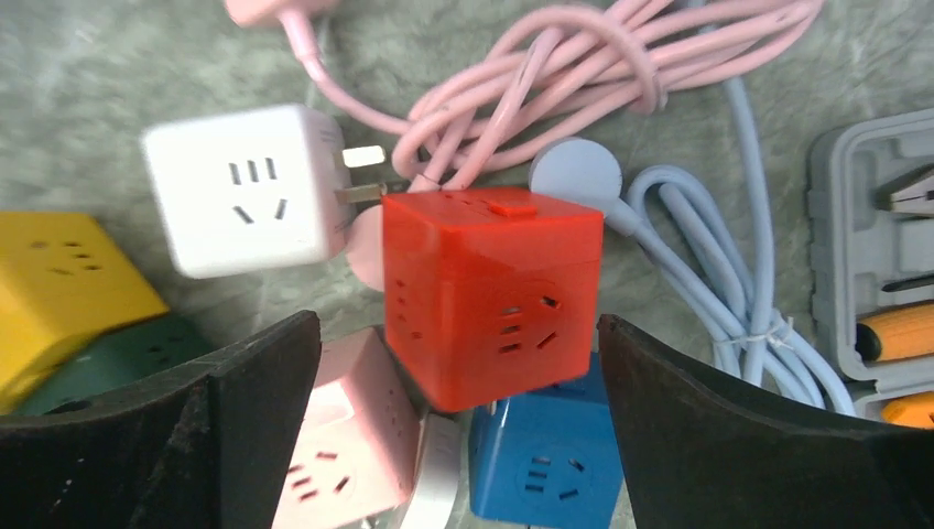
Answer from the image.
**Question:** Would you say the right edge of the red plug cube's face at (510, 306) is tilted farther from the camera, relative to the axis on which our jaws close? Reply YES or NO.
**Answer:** YES

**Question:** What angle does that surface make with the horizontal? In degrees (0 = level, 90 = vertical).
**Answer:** 23°.

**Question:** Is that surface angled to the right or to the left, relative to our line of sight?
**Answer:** To the right.

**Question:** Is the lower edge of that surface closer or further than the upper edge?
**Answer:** Further.

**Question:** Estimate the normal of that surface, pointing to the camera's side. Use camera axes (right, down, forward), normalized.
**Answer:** [0.40, 0.25, -0.88]

